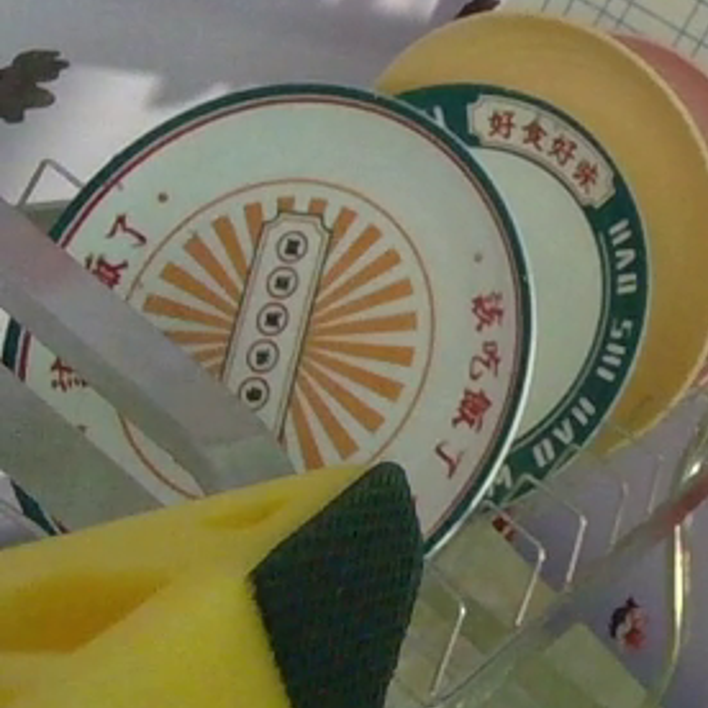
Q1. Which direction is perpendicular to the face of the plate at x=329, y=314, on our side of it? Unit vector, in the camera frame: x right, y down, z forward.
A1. (-0.46, -0.07, -0.89)

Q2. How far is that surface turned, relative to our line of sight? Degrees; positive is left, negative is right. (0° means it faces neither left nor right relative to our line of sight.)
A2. 28

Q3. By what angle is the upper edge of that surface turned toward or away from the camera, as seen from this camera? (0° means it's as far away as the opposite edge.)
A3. Away by 7°.

